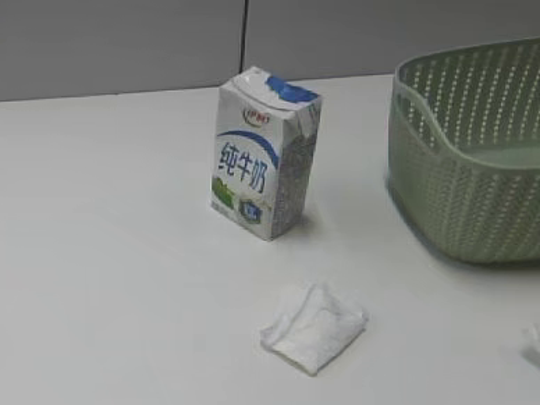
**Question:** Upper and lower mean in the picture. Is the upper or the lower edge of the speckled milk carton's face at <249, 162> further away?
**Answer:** The lower edge

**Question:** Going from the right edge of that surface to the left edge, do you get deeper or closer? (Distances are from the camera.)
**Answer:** Deeper

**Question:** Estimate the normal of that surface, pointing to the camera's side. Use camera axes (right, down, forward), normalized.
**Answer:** (-0.67, 0.48, -0.57)

